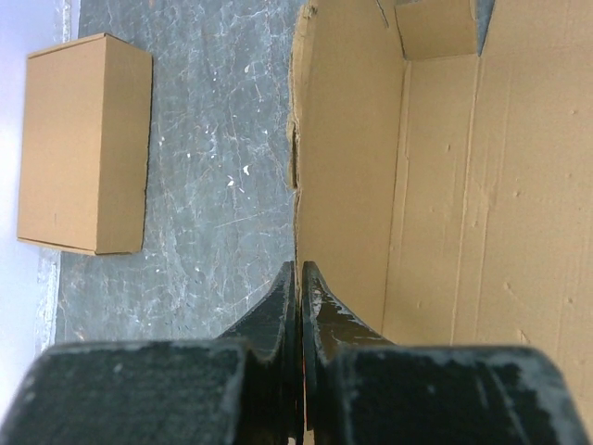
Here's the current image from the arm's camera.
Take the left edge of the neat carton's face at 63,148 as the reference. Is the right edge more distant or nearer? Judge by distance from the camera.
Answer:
Nearer
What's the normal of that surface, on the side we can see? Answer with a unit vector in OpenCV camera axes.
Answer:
[-0.48, 0.00, -0.88]
